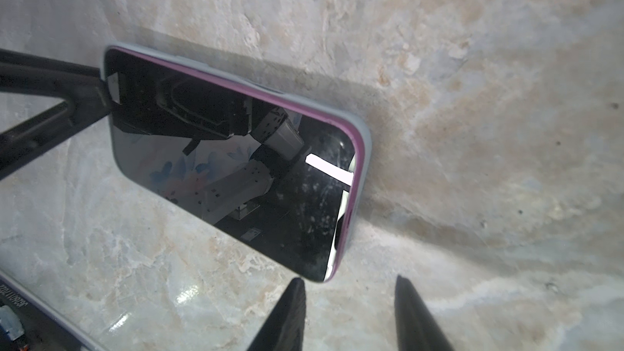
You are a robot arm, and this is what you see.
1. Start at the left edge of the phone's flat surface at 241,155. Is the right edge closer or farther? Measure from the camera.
closer
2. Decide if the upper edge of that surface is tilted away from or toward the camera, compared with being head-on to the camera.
toward
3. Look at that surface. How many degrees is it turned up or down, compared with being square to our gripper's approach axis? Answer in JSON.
{"direction": "up", "degrees": 12}
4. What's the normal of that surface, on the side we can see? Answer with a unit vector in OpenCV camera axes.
[-0.49, 0.33, -0.81]
